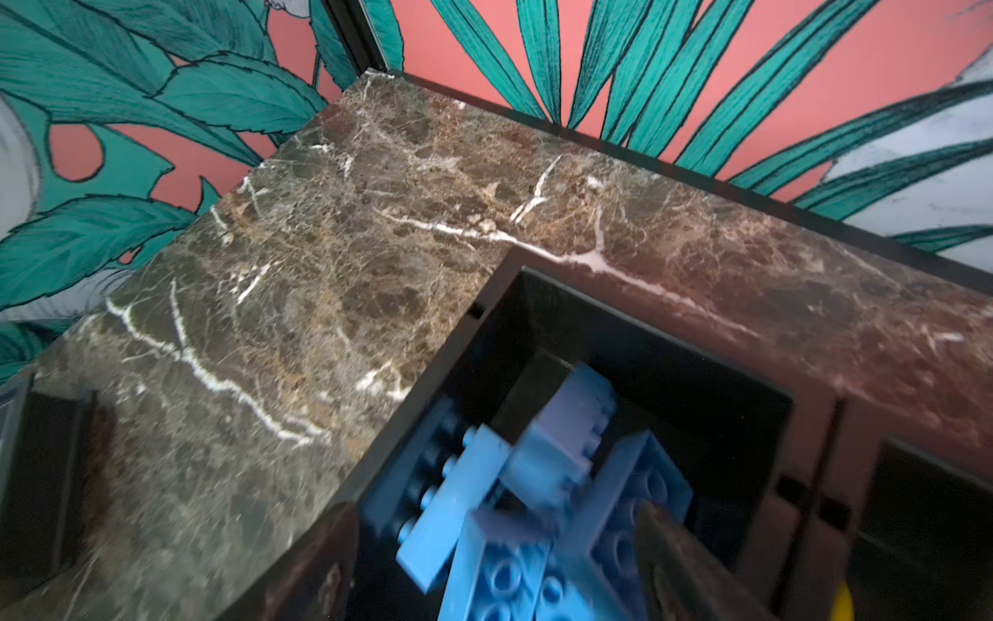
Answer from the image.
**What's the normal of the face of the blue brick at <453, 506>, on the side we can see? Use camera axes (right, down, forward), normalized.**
x=-0.23, y=-0.46, z=-0.86

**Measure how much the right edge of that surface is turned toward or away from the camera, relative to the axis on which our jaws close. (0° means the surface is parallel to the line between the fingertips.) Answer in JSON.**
{"direction": "toward", "degrees": 14}

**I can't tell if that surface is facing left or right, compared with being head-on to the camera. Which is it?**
Left.

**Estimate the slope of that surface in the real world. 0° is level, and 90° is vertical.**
2 degrees.

